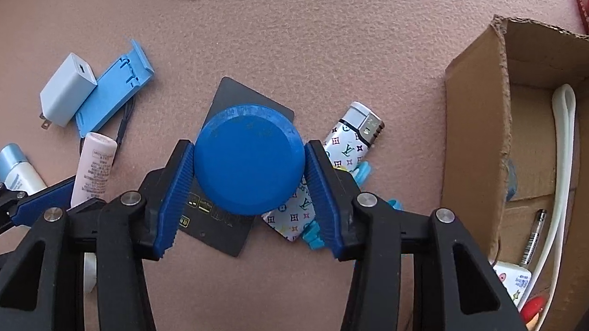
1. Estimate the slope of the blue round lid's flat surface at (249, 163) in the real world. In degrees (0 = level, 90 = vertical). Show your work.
Normal (right, down, forward): (0.07, 0.17, -0.98)
Up: (-0.04, -0.01, -1.00)
Result: 12°
